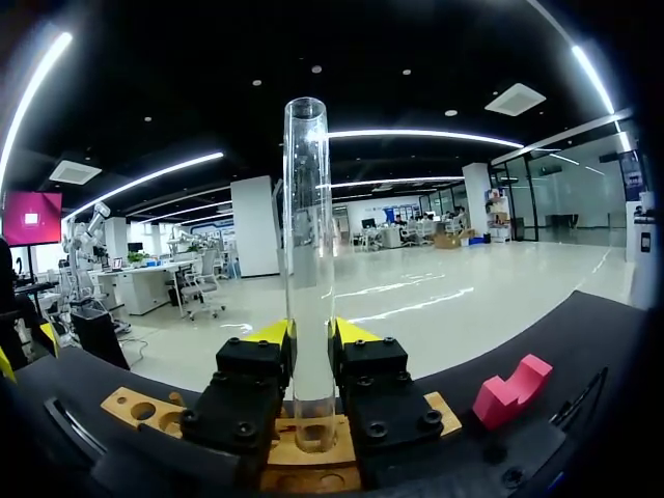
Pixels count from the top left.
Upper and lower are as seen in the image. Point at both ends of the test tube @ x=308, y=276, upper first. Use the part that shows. x=305, y=97 and x=317, y=451
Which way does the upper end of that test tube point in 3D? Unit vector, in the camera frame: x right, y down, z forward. x=-0.03, y=-1.00, z=0.01
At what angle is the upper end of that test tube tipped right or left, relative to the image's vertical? 2 degrees left.
